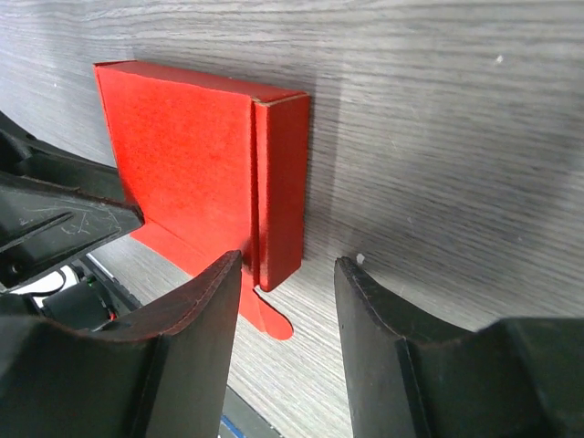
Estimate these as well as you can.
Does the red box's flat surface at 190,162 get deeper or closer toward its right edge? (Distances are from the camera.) closer
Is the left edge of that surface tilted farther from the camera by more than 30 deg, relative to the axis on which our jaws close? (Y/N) Y
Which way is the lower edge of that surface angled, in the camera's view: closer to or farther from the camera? farther
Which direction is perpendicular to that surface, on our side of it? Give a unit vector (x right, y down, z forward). (-0.65, 0.38, -0.66)
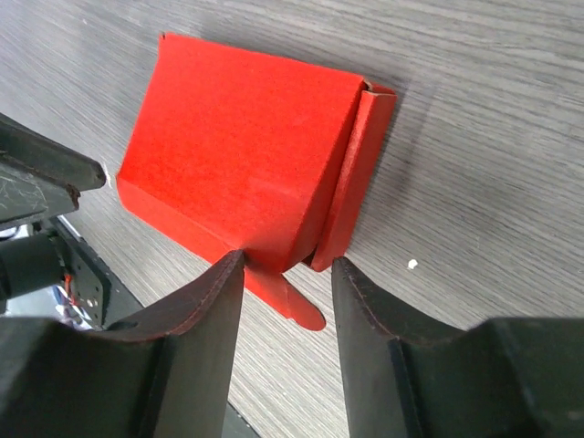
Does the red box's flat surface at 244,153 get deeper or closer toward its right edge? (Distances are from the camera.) closer
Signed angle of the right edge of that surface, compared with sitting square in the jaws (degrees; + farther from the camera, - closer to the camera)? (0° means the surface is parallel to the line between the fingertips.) -29
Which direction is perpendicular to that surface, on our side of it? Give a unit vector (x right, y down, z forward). (-0.49, -0.09, -0.87)
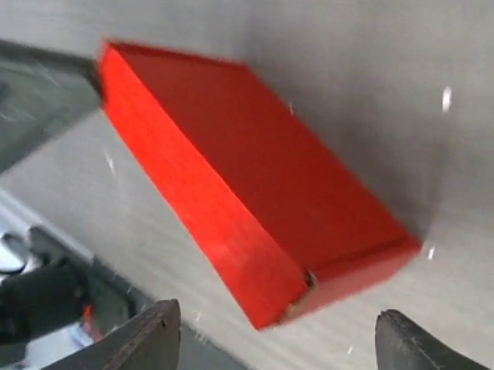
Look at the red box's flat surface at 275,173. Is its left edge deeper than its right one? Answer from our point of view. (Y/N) N
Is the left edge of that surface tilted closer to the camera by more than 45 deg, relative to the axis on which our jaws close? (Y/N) N
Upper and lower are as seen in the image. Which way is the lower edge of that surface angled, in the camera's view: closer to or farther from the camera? closer
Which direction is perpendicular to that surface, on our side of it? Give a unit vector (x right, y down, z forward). (0.45, -0.75, -0.49)
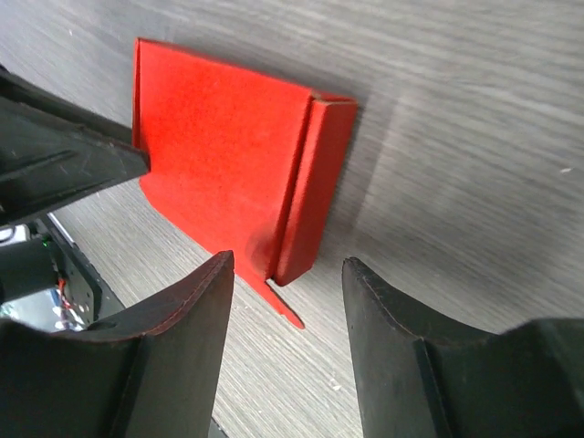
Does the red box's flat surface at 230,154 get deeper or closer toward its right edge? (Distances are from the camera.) closer
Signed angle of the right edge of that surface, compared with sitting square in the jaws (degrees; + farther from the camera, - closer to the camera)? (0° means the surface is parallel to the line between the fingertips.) -41
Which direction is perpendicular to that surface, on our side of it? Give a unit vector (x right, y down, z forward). (-0.66, 0.19, -0.73)
